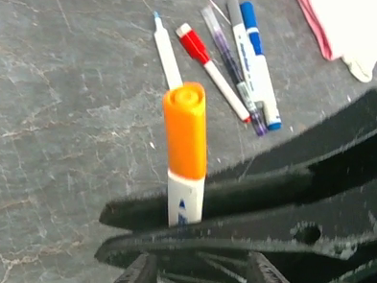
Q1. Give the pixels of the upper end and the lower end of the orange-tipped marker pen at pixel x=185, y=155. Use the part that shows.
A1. x=186, y=82 and x=185, y=226

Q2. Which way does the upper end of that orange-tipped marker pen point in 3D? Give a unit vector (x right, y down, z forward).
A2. x=0.01, y=-0.71, z=-0.70

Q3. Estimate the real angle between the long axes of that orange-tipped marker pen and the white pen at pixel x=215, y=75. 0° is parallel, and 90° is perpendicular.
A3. 48°

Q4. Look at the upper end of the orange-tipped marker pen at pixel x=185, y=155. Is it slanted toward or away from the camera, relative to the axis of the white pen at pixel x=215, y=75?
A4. toward

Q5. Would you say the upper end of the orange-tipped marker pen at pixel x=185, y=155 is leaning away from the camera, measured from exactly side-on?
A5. no

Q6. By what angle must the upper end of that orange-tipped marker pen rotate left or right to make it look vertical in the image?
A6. 0°

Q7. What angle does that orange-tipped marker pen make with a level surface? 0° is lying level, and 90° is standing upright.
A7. 50°

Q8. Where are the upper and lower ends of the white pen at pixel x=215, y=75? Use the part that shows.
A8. x=180, y=26 and x=249, y=121

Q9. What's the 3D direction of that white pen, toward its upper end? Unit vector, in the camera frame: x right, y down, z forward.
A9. x=-0.62, y=-0.76, z=-0.19

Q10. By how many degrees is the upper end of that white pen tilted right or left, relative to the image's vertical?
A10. left by 36°

